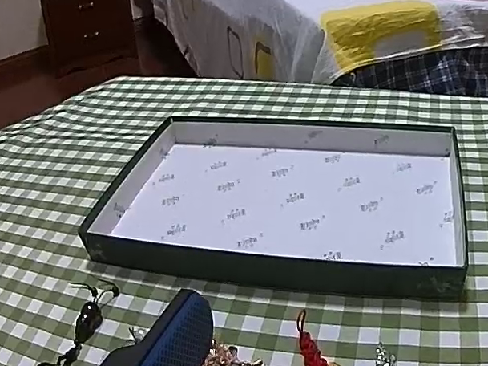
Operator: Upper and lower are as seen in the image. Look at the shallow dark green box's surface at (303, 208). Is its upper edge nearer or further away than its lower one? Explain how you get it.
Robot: Normal (right, down, forward): (-0.15, -0.81, -0.57)
Result: further away
